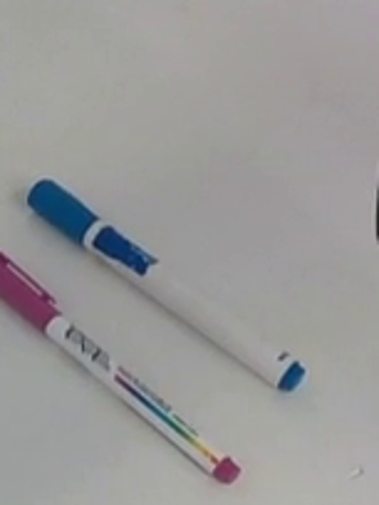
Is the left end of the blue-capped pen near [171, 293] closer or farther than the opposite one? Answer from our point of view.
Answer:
farther
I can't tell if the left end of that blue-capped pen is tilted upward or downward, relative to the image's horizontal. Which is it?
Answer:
up
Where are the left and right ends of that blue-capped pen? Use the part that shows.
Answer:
[33, 186] and [295, 389]
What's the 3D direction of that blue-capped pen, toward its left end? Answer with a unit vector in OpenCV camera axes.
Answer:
(-0.76, -0.58, 0.31)
